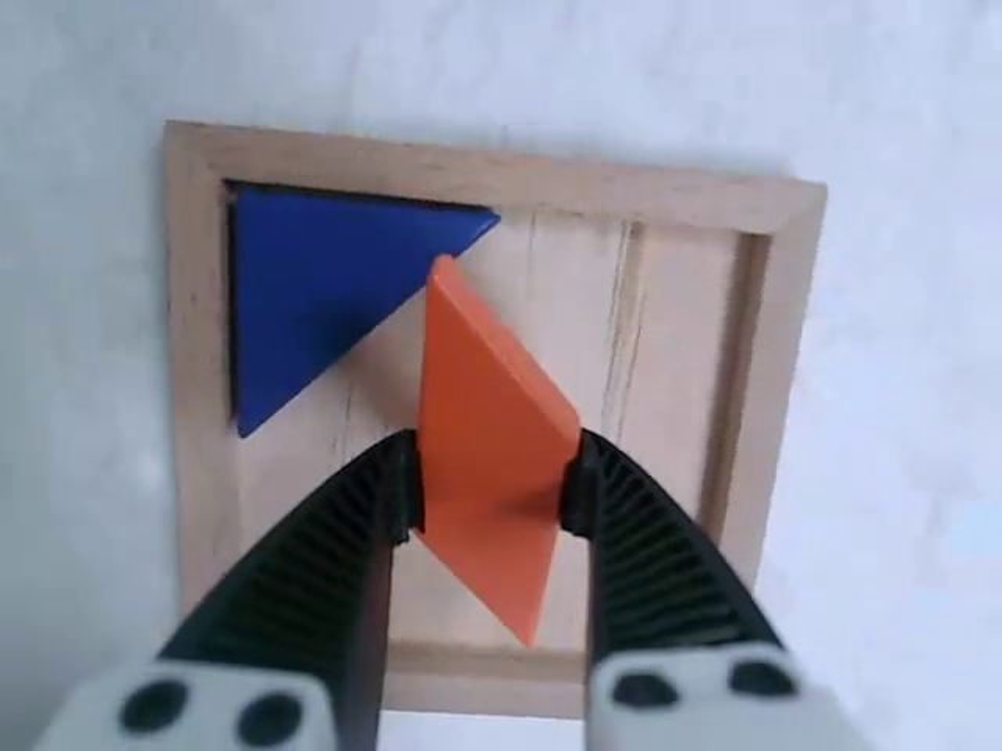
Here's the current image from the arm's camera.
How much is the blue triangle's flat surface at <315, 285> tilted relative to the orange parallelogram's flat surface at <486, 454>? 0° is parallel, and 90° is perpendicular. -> 19 deg.
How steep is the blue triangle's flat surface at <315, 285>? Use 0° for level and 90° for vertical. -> 2 deg.
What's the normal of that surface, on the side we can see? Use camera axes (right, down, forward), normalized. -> (0.00, 0.18, -0.98)
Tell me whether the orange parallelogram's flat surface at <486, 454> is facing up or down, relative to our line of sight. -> Down.
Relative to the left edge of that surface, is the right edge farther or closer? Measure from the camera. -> Closer.
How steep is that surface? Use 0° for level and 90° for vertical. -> 17 deg.
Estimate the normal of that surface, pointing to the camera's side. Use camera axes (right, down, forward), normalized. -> (-0.13, 0.46, -0.88)
